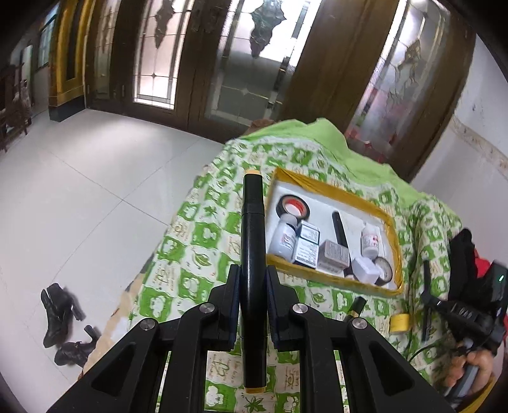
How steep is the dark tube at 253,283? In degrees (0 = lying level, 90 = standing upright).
14 degrees.
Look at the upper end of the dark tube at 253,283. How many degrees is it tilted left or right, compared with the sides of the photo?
0 degrees.
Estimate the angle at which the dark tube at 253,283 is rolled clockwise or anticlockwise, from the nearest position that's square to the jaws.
Clockwise by 1 degree.
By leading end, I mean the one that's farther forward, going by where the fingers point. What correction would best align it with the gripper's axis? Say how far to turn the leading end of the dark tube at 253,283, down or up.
Turn it down by 48 degrees.
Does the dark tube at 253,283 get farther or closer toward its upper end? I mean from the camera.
Farther.
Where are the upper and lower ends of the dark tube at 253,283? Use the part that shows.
253,171 and 252,392
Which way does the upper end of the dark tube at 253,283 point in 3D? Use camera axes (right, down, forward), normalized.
x=0.00, y=-0.86, z=0.50
